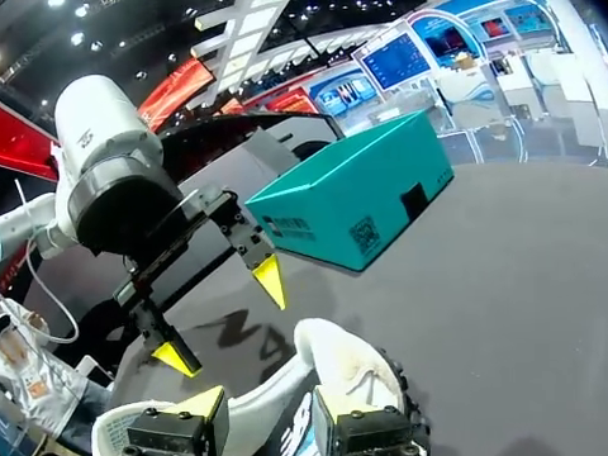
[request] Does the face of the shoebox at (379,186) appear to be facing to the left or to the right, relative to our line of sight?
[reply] Right.
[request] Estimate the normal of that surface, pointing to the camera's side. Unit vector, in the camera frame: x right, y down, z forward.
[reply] [0.44, 0.04, -0.90]
